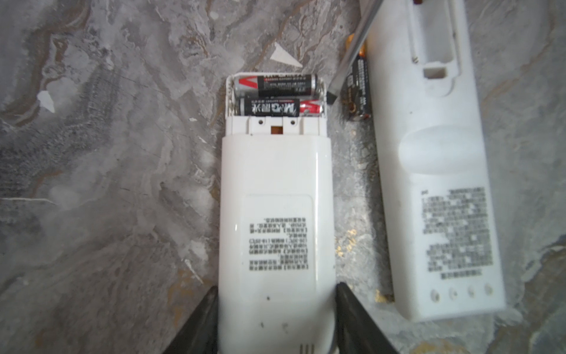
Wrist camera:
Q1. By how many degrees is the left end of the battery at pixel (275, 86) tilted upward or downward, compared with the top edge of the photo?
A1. 3 deg down.

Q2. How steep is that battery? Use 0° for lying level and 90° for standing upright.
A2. 2 deg.

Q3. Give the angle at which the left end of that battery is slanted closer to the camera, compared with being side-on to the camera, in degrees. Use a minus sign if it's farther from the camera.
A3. 1

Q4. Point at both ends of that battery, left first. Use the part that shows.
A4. (234, 88) and (316, 84)

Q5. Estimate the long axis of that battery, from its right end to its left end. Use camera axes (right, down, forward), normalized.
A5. [-1.00, 0.04, -0.03]

